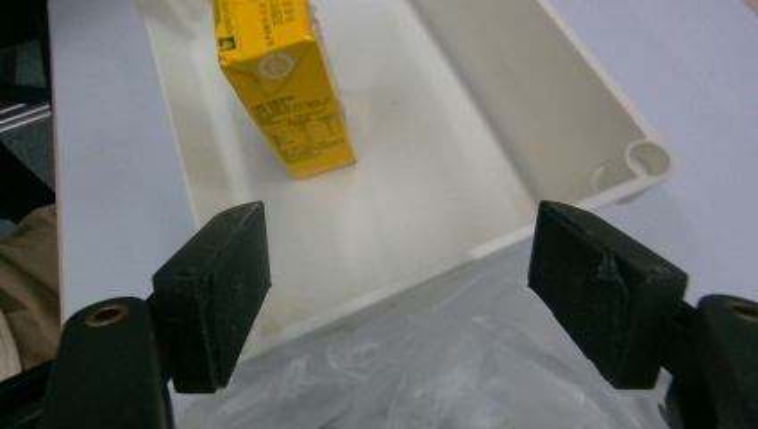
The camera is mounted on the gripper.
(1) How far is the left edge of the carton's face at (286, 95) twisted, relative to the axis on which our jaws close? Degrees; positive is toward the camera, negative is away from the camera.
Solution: 14
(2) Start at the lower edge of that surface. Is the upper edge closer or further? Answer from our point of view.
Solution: Closer
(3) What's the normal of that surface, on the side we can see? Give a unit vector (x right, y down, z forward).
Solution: [0.25, 0.88, -0.40]
